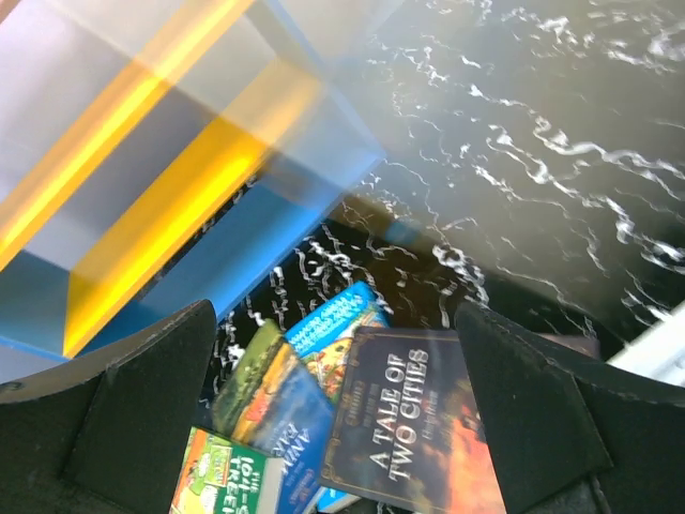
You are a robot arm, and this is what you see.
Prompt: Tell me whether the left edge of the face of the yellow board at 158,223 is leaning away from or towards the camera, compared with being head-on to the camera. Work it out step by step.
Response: Normal (right, down, forward): x=-0.55, y=-0.47, z=-0.69
Result: Away from the camera

